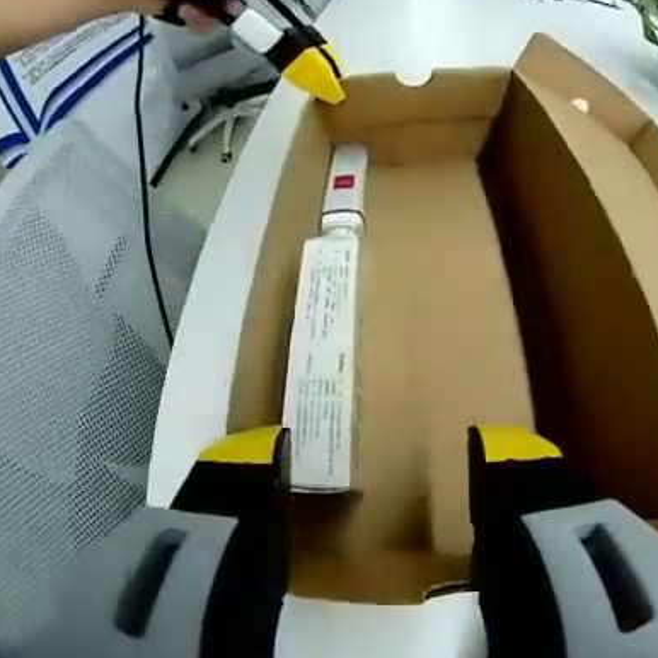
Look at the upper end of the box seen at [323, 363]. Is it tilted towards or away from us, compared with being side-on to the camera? Away
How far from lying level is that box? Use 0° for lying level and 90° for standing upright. 0 deg
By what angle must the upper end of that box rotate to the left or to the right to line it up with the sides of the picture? Turn it left by 2 deg
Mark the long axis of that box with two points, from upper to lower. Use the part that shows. [331, 232] and [320, 493]
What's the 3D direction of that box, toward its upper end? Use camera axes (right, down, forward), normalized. [0.05, -0.90, 0.44]
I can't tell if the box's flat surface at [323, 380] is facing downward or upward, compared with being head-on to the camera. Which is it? Up
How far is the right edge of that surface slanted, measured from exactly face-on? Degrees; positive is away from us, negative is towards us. -14
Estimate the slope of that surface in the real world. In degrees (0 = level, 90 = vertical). 2 deg
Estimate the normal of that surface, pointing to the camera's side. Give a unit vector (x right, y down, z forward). [-0.21, -0.44, -0.87]
